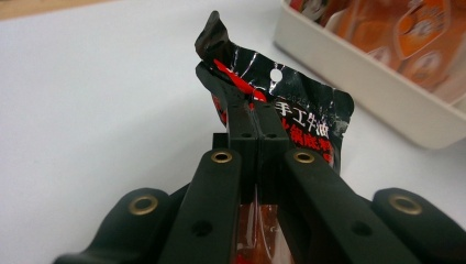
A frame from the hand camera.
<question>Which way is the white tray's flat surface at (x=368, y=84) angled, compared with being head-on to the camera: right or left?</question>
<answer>left</answer>
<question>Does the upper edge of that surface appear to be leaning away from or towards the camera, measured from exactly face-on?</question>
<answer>towards the camera</answer>
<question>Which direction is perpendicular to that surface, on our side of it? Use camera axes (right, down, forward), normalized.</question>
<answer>[-0.71, 0.56, -0.42]</answer>
